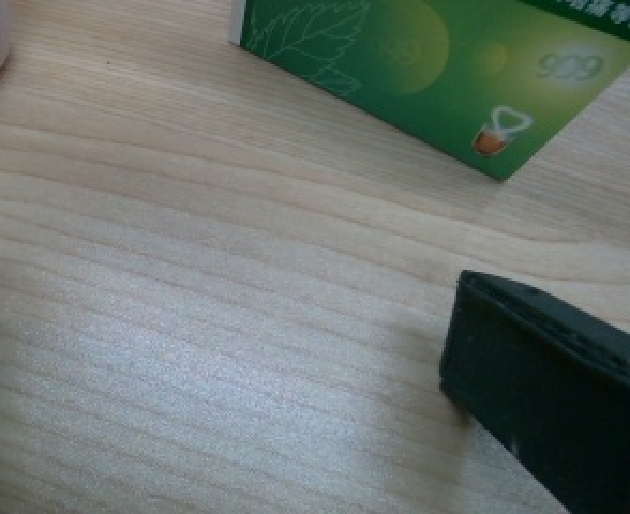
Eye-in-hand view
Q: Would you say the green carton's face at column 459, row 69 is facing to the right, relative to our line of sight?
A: nope
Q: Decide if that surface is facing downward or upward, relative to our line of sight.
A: down
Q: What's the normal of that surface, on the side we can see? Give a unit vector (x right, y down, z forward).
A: (-0.47, 0.69, -0.55)
